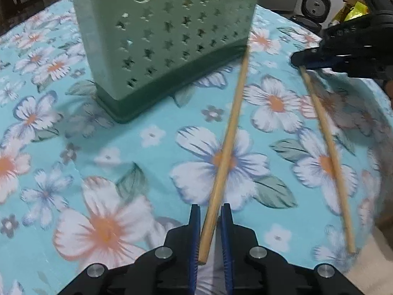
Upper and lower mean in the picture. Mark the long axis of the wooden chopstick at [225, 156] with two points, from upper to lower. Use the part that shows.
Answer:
[248, 49] and [200, 263]
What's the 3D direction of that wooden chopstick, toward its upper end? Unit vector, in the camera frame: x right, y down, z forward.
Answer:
x=0.25, y=-0.76, z=0.60
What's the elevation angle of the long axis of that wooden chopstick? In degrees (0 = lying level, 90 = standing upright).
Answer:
2°
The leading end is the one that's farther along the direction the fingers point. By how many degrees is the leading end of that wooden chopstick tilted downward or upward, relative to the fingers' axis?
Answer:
Upward by 38°
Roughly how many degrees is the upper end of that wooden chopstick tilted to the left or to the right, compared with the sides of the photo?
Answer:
To the right by 13°
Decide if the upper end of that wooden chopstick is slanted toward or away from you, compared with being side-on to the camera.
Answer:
Away from me
